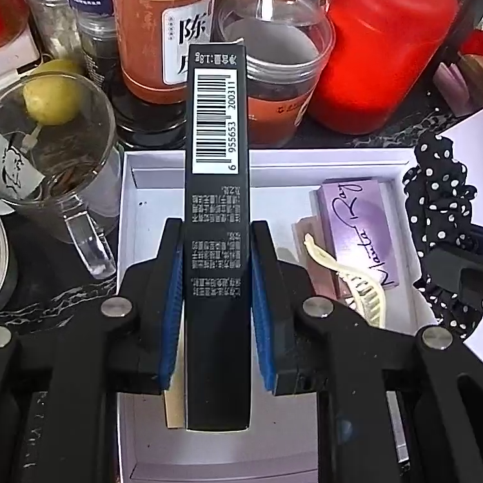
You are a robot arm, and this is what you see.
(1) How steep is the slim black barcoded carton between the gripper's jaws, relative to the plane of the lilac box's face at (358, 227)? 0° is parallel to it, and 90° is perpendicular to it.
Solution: 19°
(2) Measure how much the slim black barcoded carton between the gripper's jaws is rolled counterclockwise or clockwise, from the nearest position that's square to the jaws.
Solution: 0°
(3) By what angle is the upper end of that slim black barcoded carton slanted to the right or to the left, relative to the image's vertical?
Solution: 0°
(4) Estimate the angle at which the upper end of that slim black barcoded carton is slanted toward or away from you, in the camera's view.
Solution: Toward by 4°
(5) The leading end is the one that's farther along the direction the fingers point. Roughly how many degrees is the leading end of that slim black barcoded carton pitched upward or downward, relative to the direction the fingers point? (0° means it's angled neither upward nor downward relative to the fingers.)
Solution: Up by 62°
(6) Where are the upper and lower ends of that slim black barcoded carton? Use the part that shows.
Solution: (216, 43) and (216, 431)
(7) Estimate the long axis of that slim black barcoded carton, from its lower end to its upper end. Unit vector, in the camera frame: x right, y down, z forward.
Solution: x=-0.01, y=-1.00, z=-0.07
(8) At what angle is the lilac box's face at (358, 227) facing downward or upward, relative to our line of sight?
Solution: Up by 19°
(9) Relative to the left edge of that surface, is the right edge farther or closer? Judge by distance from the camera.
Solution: Farther
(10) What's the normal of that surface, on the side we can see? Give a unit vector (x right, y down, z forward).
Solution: x=0.13, y=-0.27, z=-0.96
